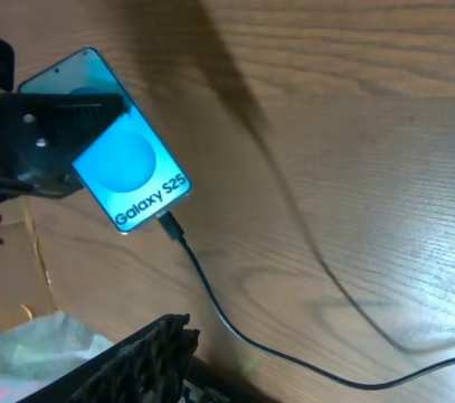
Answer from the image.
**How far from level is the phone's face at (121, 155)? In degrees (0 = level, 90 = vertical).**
42 degrees

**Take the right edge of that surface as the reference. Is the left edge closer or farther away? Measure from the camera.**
Farther away

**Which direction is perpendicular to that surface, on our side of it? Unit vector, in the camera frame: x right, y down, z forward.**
[-0.18, -0.01, -0.98]

